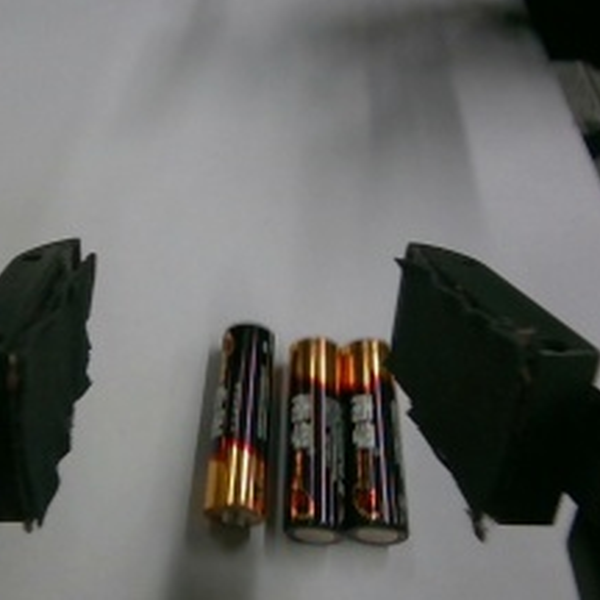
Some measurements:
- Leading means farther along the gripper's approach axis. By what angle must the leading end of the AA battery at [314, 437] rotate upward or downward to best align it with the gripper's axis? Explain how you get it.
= Ends: upper [312, 340]; lower [316, 541]
Axis, lower to upper (right, down, forward): [0.00, -0.82, 0.57]
Fingers: [-0.18, -0.35, 0.92]
Result: Turn it down by 35 degrees
